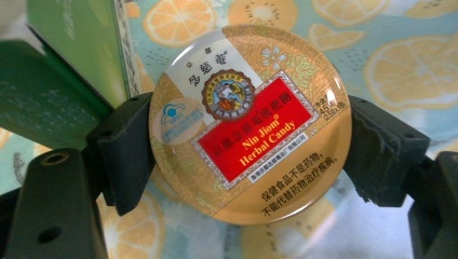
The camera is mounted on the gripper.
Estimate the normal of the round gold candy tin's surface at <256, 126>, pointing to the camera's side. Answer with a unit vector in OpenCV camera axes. (-0.03, -0.08, -1.00)
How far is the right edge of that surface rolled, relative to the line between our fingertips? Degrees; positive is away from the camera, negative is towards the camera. -2
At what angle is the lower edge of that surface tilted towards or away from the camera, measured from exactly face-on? towards the camera by 5°
